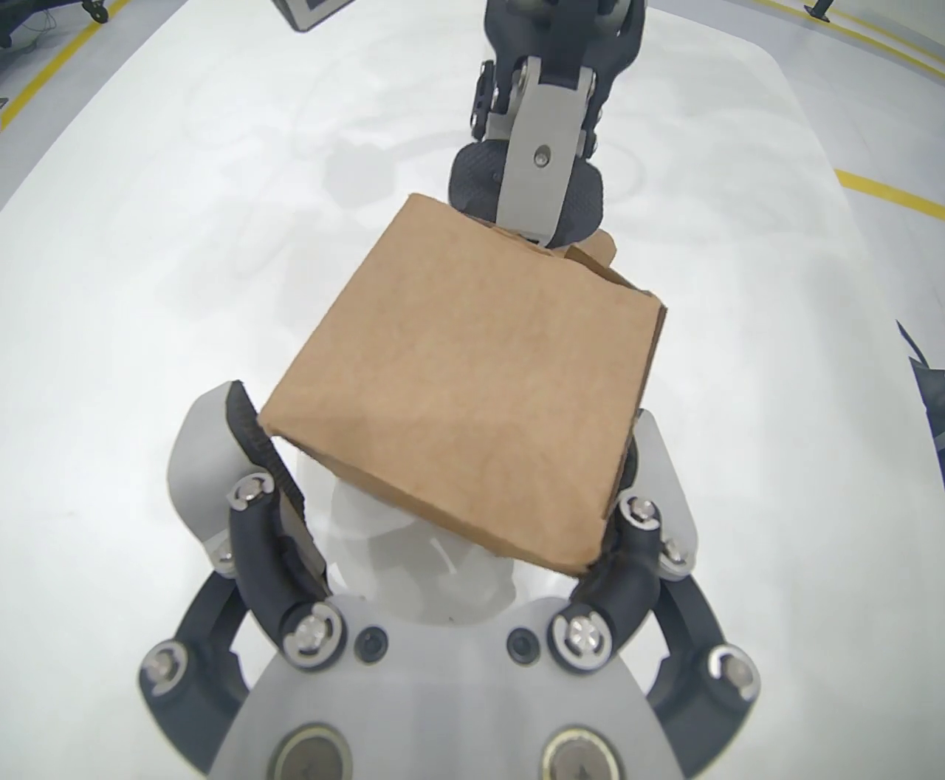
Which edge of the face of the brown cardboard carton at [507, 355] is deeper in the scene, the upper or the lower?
upper
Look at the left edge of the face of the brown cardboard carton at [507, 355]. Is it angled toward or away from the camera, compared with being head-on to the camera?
toward
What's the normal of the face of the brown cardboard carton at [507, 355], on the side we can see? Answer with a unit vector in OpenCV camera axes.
x=0.16, y=-0.35, z=-0.92
